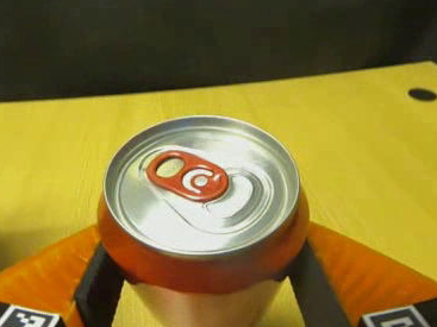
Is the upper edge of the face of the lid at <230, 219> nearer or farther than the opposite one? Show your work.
Normal (right, down, forward): (0.03, -0.45, -0.89)
Result: farther
